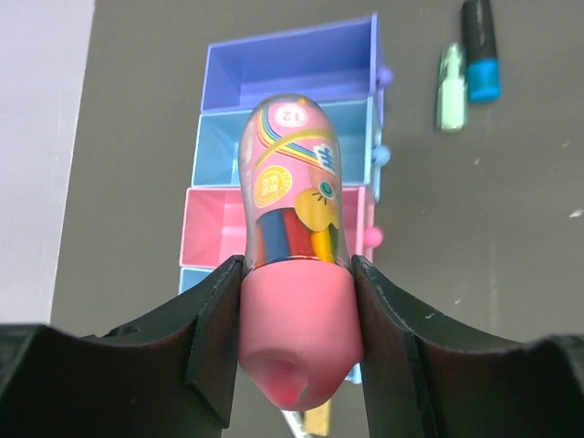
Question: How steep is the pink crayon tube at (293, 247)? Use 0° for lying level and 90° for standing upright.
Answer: 21 degrees.

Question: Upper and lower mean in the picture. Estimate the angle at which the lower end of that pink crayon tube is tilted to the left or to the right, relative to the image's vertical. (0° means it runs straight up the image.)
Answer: Right by 4 degrees.

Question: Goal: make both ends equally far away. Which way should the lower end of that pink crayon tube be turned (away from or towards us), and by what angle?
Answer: Turn it away from us by 34 degrees.

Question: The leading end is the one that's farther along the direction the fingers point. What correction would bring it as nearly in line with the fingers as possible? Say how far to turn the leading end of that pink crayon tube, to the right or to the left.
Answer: Turn it right by 4 degrees.

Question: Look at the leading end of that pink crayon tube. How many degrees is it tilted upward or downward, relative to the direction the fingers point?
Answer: Up by 8 degrees.

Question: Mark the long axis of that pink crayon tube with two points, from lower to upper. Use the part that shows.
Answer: (303, 410) and (283, 94)

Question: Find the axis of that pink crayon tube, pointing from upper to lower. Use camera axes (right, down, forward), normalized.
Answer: x=0.06, y=0.84, z=-0.53

